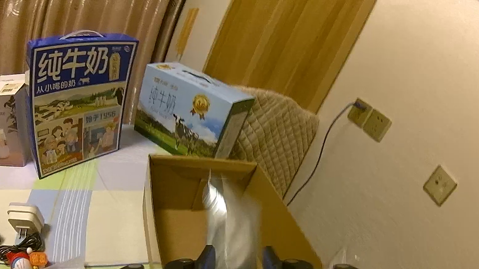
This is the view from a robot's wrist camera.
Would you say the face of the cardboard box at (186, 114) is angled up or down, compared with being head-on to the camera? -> down
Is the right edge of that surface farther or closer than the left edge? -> closer
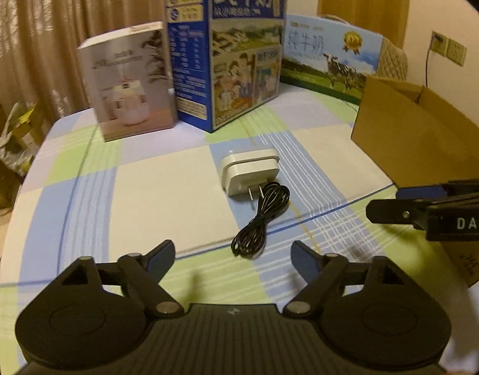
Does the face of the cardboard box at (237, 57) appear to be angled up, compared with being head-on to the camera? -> no
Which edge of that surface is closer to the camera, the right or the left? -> the left edge
